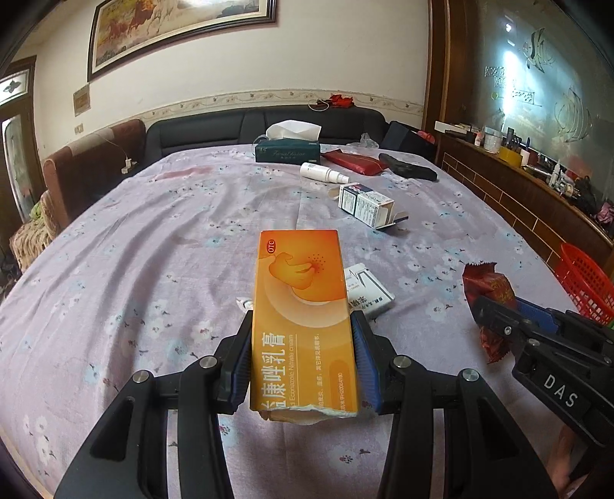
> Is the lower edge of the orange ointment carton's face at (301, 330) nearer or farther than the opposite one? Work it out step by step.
Normal (right, down, forward): (0.04, -0.64, -0.77)
Result: nearer
